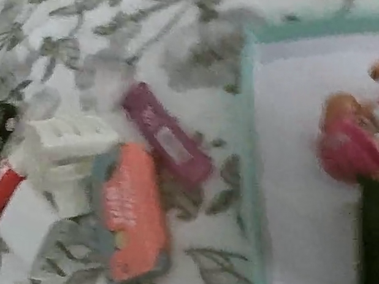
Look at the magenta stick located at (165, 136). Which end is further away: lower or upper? the upper end
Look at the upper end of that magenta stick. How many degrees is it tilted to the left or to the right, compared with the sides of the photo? to the left by 38°
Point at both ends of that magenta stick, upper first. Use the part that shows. (129, 89) and (202, 182)
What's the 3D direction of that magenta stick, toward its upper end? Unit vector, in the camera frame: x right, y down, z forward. (-0.57, -0.63, 0.53)
